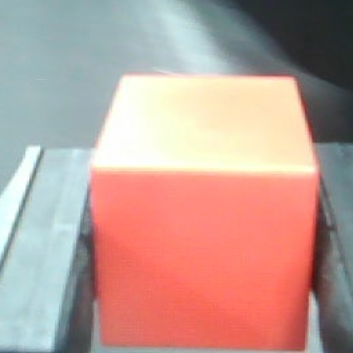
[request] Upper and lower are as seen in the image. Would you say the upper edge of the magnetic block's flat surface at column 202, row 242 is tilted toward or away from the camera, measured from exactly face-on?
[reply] Toward
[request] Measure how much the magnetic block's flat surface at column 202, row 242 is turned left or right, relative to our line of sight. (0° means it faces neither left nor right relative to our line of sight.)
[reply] Left by 3°
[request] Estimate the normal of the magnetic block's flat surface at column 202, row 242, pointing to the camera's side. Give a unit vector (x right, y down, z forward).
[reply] (-0.08, 0.54, -0.84)
